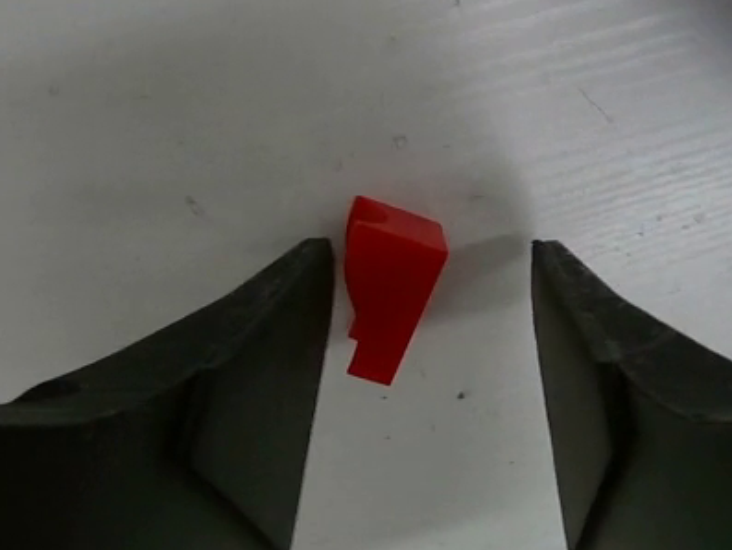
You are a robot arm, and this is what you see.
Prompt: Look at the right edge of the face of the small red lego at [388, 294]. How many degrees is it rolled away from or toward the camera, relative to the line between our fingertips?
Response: 2 degrees away

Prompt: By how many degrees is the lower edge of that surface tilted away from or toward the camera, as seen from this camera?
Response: 31 degrees away

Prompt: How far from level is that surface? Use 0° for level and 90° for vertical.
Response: 6 degrees

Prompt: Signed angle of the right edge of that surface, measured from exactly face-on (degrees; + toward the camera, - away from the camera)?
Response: 3

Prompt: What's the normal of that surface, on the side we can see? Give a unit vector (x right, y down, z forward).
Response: [-0.07, 0.49, -0.87]

